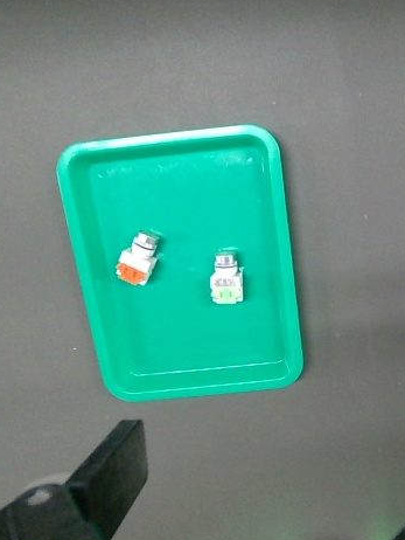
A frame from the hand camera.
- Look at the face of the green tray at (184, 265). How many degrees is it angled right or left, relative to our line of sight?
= left by 14°
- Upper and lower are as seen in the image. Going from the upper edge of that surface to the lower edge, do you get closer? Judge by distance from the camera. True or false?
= false
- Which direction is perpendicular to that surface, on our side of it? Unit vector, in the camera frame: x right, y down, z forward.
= x=-0.21, y=0.22, z=-0.95
